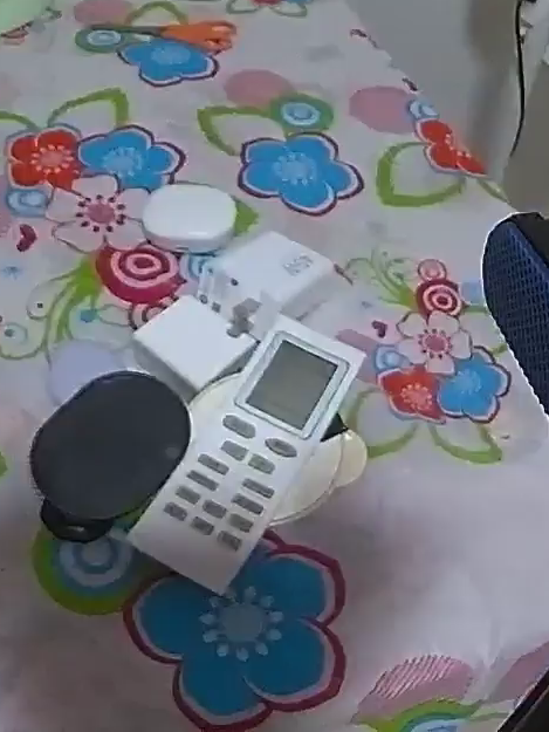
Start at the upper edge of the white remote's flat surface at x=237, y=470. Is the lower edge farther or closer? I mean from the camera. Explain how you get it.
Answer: Normal (right, down, forward): (0.06, -0.35, -0.94)
Result: closer
